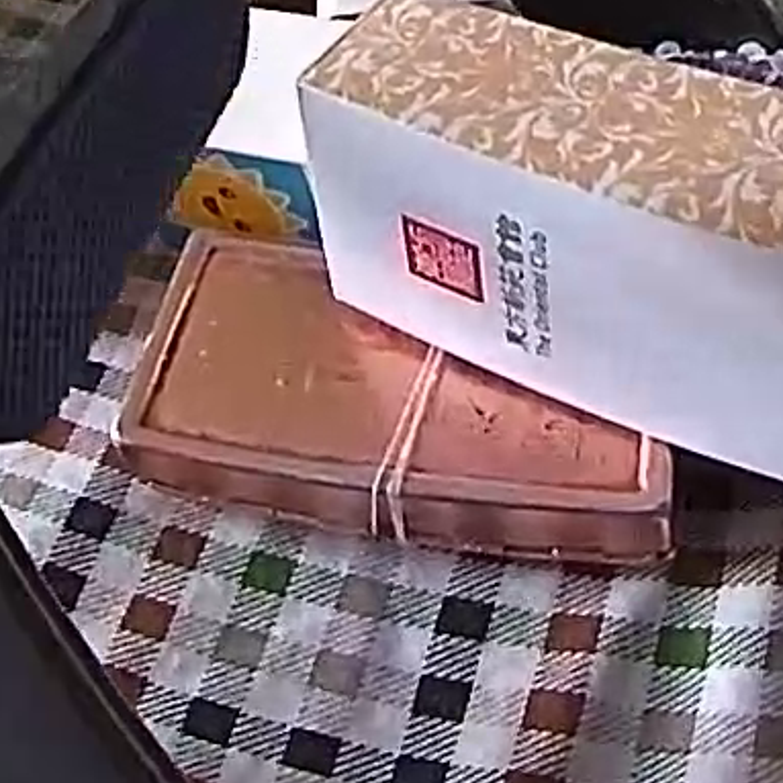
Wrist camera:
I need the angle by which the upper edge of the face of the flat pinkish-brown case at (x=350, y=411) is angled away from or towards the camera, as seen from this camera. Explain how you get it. Normal (right, down, forward): (-0.18, -0.53, -0.83)
Result: away by 32 deg
